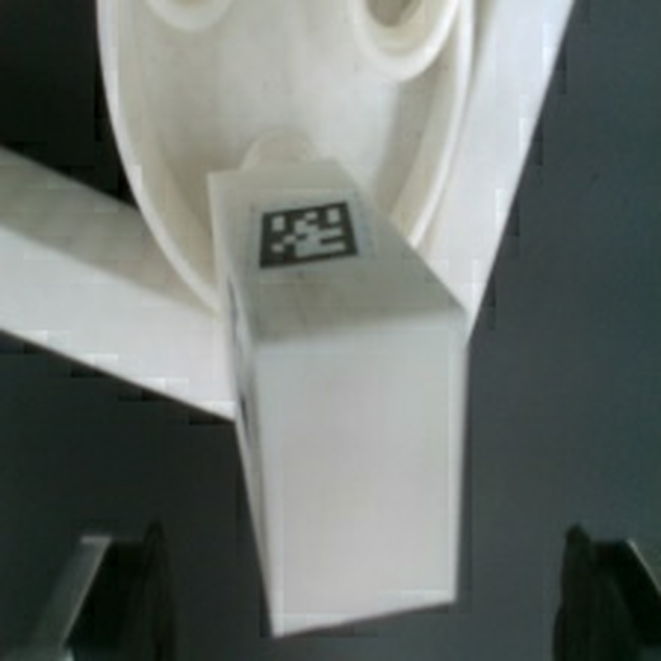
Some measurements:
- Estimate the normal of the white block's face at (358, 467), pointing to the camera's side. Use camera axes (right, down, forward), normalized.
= x=0.05, y=0.45, z=-0.89
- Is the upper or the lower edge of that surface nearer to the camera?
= the upper edge
